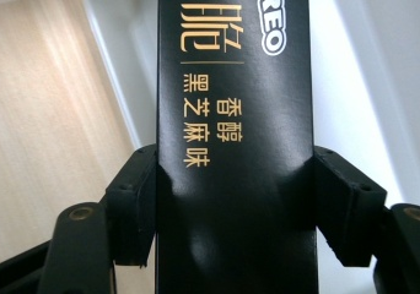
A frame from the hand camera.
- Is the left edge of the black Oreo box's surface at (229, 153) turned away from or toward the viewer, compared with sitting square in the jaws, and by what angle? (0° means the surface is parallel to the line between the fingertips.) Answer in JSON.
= {"direction": "toward", "degrees": 2}
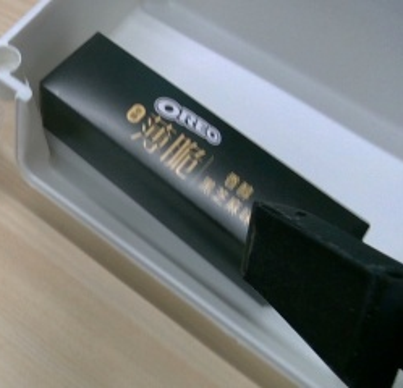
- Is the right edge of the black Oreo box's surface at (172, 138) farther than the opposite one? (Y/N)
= Y
